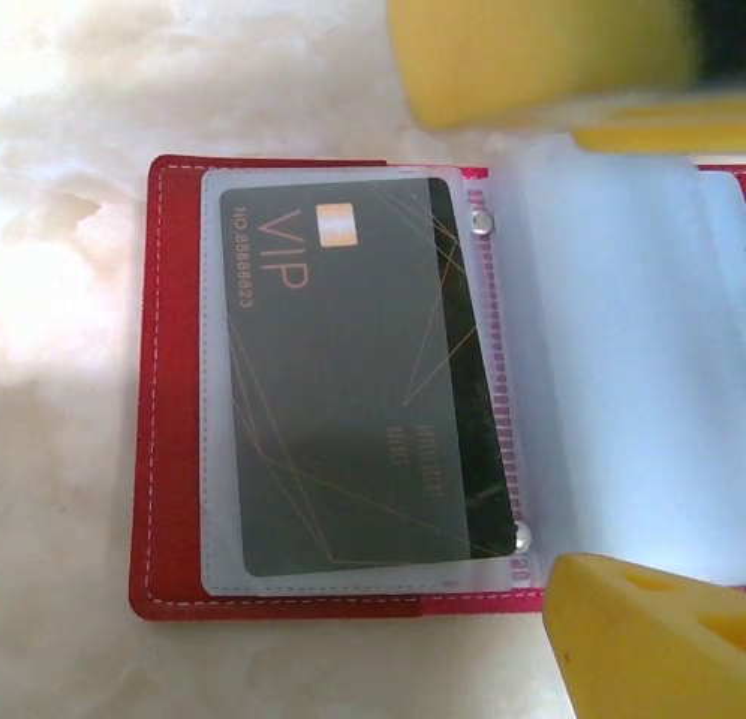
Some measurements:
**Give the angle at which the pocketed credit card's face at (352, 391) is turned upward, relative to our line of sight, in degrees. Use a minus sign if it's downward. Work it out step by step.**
Normal (right, down, forward): [0.19, -0.29, -0.94]
Result: 14

